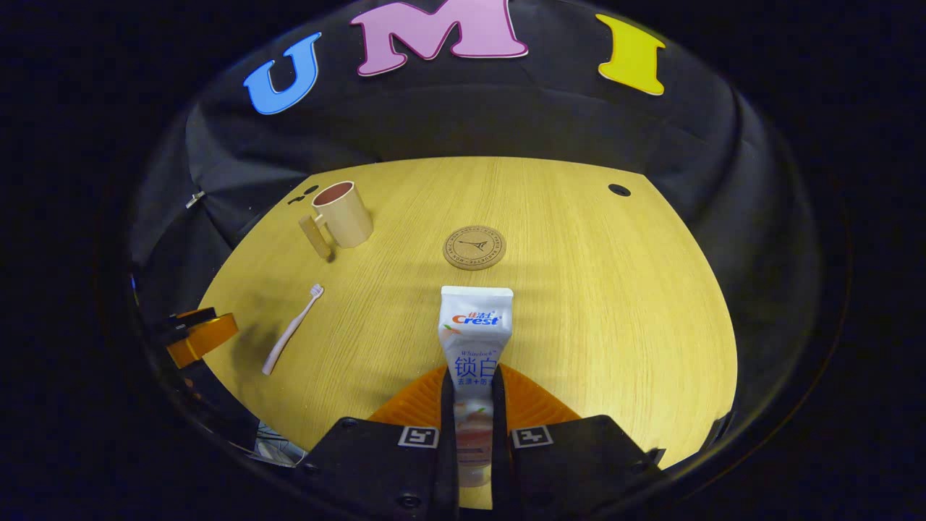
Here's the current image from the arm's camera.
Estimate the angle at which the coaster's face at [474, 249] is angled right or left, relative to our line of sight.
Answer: 6° left.
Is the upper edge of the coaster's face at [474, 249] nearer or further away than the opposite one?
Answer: Further away.
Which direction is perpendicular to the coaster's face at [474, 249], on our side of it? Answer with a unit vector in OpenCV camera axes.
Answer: x=-0.11, y=-0.63, z=-0.77
